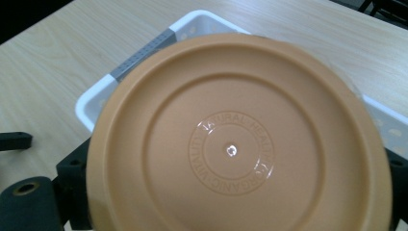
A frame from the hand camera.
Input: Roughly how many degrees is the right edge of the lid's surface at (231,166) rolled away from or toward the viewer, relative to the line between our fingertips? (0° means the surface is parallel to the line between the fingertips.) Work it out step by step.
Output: Normal (right, down, forward): [-0.01, -0.30, -0.95]
Line between the fingertips: [1.00, 0.01, 0.01]
Result: Toward the viewer by 1°.
